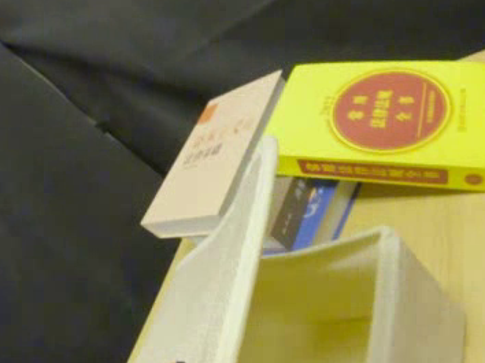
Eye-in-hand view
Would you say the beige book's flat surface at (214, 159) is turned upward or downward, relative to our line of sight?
Upward.
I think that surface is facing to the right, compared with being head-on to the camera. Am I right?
Nope.
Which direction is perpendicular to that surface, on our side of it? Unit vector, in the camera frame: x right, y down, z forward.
x=-0.63, y=-0.58, z=-0.52
